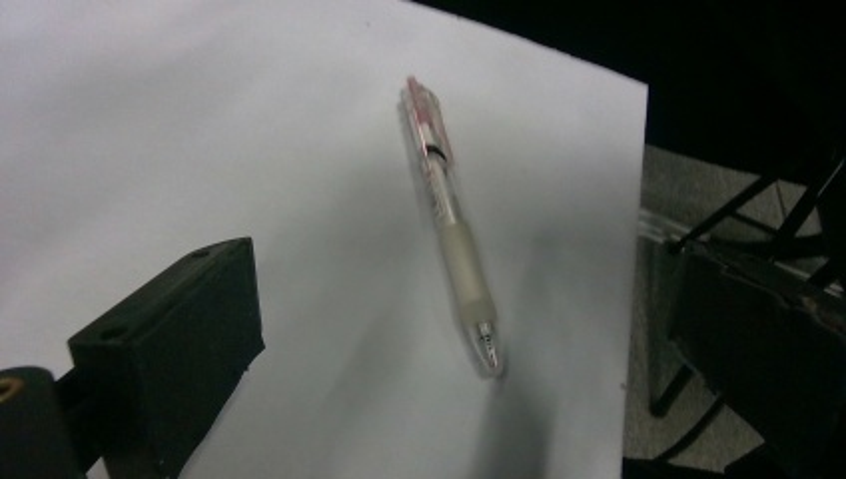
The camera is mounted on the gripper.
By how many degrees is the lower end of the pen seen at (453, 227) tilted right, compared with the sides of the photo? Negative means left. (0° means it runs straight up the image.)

15

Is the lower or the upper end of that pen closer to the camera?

lower

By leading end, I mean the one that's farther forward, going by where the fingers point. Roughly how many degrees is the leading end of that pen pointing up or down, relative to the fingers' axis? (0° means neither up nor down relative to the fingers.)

39 degrees up

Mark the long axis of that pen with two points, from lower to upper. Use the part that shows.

(493, 375) and (411, 78)

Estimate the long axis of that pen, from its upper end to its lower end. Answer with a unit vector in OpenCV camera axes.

x=0.19, y=0.82, z=-0.54

